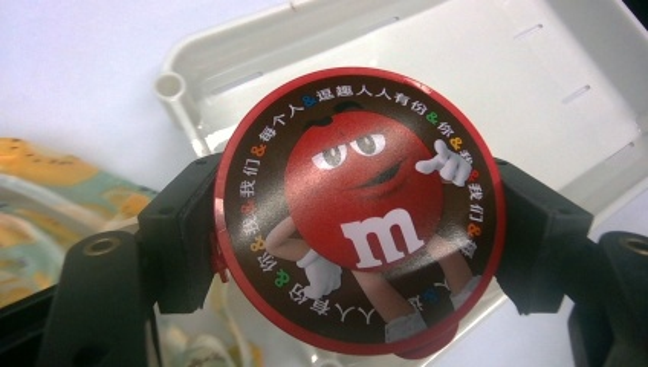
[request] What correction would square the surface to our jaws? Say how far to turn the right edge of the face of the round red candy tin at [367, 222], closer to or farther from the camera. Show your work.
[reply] Normal (right, down, forward): (0.05, -0.29, -0.95)
Line between the fingertips: (1.00, 0.00, 0.00)
Result: turn it 3° closer to the camera
